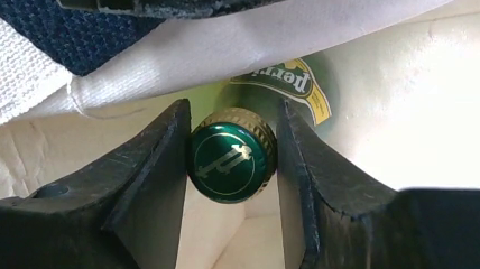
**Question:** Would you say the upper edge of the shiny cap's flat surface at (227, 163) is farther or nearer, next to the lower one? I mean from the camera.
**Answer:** nearer

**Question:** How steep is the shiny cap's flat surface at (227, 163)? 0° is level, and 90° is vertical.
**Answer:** 3°

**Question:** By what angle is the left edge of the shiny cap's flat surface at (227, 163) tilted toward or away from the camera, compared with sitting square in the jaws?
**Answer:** away from the camera by 12°

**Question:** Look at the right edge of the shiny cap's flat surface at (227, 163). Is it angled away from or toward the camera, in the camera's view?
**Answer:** toward the camera

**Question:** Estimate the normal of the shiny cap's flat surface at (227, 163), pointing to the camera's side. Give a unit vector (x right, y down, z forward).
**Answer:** [-0.24, 0.22, -0.95]

